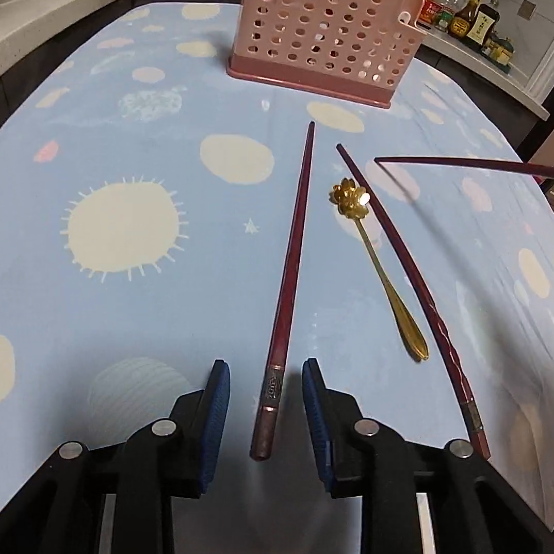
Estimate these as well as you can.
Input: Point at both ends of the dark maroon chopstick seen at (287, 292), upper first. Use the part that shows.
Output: (311, 121) and (259, 461)
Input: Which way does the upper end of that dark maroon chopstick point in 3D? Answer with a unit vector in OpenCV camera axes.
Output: x=0.15, y=-0.83, z=0.54
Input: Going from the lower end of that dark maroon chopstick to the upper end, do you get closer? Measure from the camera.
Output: no
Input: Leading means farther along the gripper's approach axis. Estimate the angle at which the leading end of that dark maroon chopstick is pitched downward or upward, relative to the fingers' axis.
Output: 44 degrees up
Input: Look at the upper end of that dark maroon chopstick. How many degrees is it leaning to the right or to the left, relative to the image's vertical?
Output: 9 degrees right
